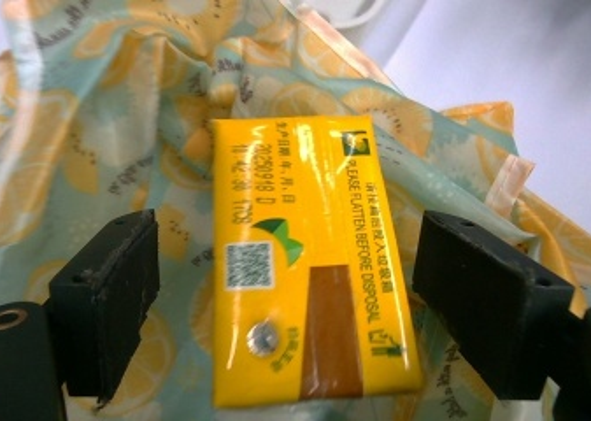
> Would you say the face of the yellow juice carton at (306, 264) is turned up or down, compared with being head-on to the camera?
Up
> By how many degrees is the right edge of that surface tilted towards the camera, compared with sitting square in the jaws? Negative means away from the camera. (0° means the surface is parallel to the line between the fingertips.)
-1
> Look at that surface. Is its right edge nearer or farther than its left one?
Farther
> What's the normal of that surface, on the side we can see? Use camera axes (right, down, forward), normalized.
x=0.12, y=-0.36, z=-0.93
